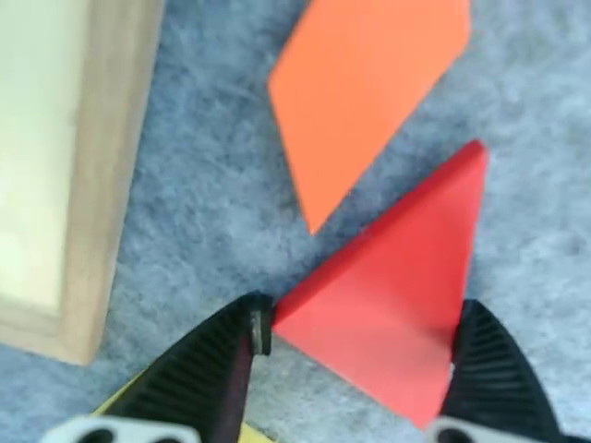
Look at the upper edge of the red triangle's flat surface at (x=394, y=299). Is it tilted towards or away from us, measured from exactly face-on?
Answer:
Towards
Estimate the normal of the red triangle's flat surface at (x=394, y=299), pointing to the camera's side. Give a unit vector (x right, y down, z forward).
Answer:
[-0.12, 0.53, -0.84]
